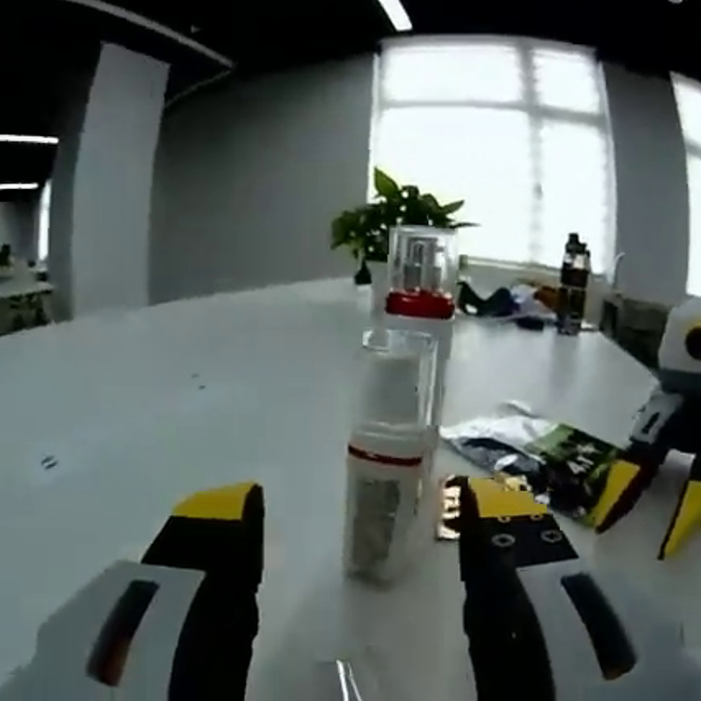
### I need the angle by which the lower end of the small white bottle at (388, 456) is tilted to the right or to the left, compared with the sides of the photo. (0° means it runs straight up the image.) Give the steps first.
Ends: lower (371, 579); upper (401, 331)
Result: left by 7°

